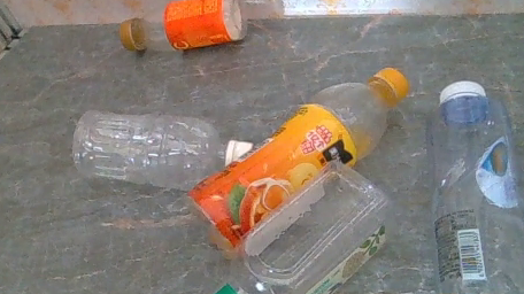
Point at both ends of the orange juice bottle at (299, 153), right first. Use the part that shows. (405, 77) and (201, 222)
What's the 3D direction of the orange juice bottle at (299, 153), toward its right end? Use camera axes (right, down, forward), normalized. x=0.77, y=-0.54, z=0.35
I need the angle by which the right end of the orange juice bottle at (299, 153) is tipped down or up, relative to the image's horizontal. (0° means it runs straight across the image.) 36° up
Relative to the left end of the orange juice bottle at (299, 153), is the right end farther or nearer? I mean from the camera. farther
